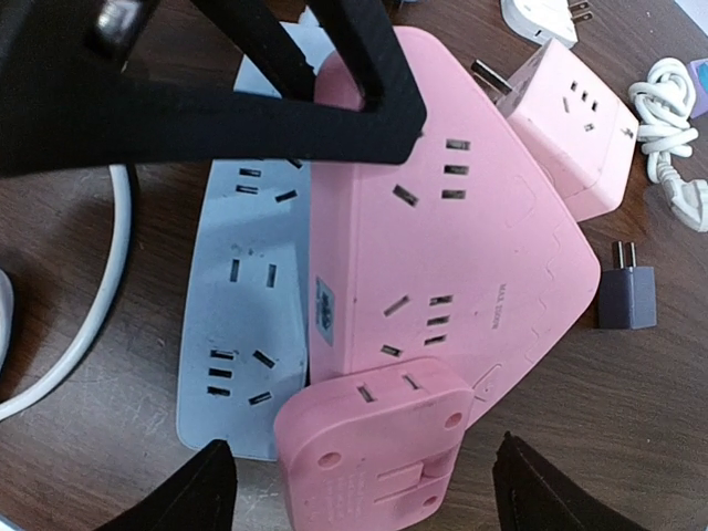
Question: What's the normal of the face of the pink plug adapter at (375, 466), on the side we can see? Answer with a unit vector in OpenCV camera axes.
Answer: (0.38, 0.31, -0.87)

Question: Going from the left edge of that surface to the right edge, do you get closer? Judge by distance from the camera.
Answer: no

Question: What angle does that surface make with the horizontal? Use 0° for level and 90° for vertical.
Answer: 28 degrees

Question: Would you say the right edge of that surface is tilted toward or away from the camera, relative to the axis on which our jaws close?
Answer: away from the camera

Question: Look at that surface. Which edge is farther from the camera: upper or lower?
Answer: the lower edge

